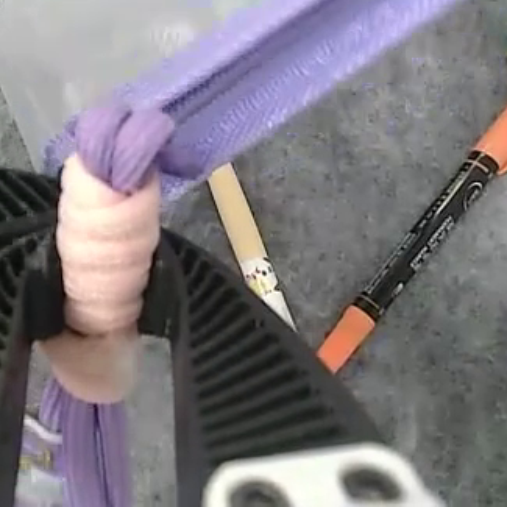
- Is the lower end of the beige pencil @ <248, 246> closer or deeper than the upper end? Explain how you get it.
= Ends: lower <284, 328>; upper <215, 169>
Axis, upper to lower (right, down, forward): [0.39, 0.91, -0.18]
Result: closer
